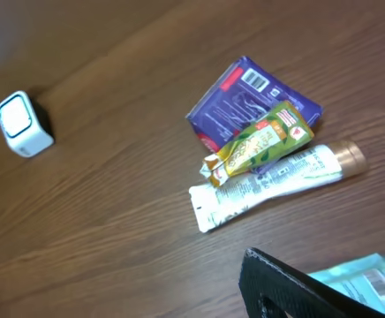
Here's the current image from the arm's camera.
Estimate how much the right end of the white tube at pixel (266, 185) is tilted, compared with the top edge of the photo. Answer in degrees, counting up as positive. 21
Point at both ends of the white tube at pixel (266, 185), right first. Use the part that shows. (359, 150) and (193, 214)
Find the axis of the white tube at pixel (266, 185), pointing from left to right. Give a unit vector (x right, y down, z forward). [0.88, -0.44, -0.19]
